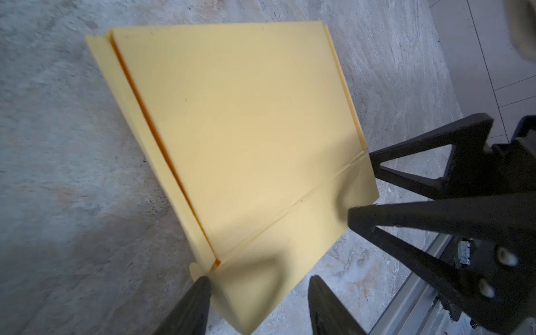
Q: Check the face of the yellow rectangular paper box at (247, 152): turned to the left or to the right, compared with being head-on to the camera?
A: right
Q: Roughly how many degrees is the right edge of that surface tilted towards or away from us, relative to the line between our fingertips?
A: away by 30 degrees
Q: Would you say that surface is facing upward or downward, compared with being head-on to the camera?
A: up
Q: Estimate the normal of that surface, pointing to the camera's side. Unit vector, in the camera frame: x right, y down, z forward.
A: x=0.55, y=-0.15, z=-0.82
